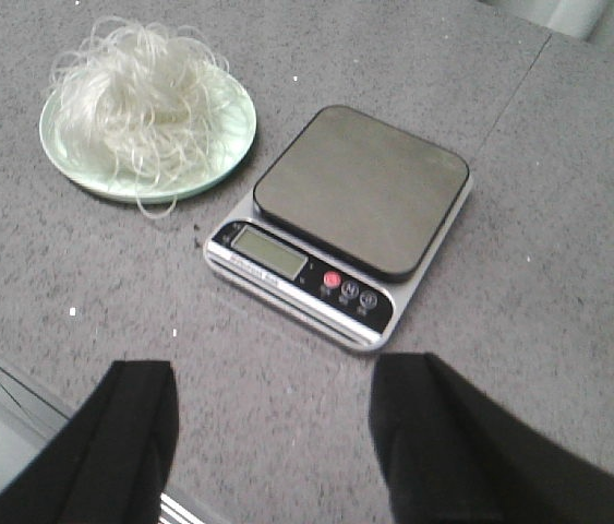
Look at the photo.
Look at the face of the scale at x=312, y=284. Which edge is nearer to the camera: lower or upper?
The lower edge.
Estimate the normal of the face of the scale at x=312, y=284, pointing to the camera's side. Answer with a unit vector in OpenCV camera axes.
(0.08, -0.48, -0.87)
